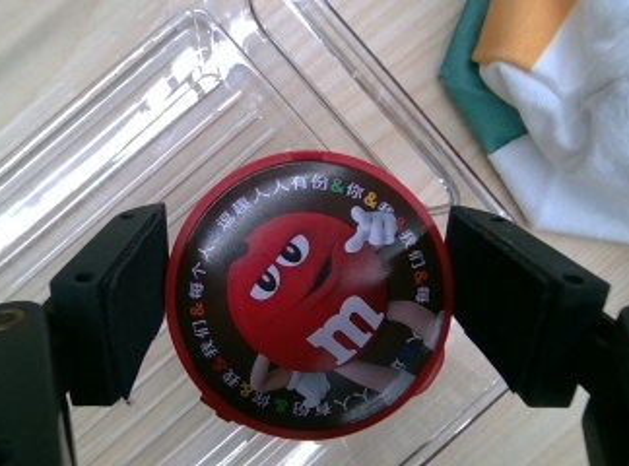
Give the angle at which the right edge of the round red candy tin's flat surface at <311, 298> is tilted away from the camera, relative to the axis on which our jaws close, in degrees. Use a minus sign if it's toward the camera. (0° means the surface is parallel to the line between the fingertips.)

0

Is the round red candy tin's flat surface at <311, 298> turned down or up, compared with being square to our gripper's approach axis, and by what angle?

17° up

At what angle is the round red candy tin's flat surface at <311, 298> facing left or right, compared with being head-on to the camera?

4° right

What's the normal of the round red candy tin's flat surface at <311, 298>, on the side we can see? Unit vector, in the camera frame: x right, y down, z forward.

(0.08, 0.01, -1.00)

